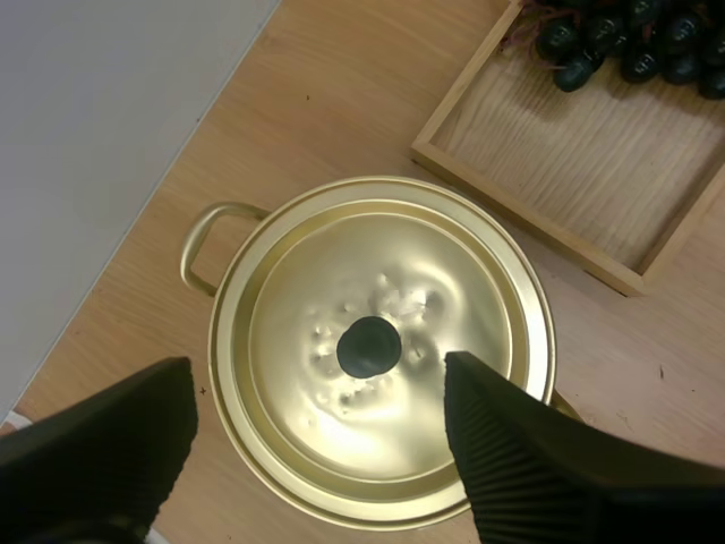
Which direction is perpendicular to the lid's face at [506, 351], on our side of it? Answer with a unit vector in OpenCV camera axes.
(-0.17, -0.08, -0.98)
